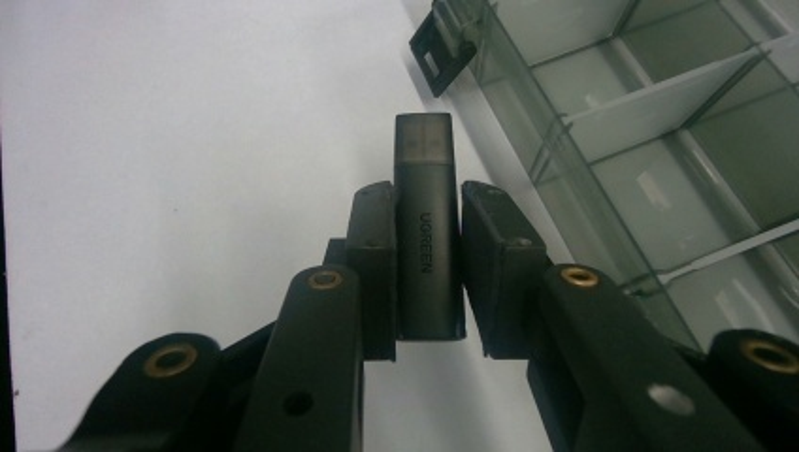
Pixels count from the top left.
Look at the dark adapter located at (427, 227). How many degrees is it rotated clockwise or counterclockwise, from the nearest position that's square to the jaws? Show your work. Ends: upper (426, 114); lower (429, 340)
Axis, lower to upper (right, down, forward): (0.01, -0.96, 0.28)
Fingers: (-0.01, -0.31, 0.95)
Result: 0°.
